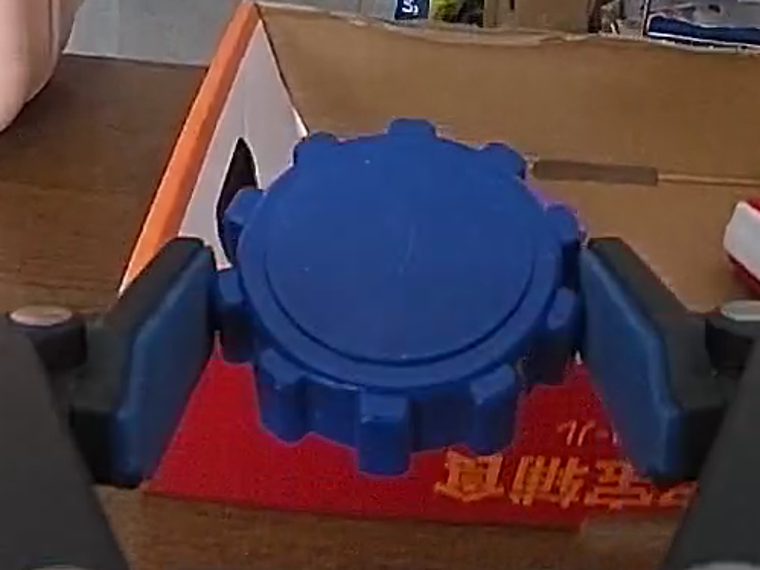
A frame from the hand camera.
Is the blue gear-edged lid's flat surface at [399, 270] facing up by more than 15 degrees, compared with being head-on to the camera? yes
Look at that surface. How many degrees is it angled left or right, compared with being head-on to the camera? left by 3 degrees
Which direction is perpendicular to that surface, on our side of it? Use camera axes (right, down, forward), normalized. (-0.05, -0.60, -0.80)
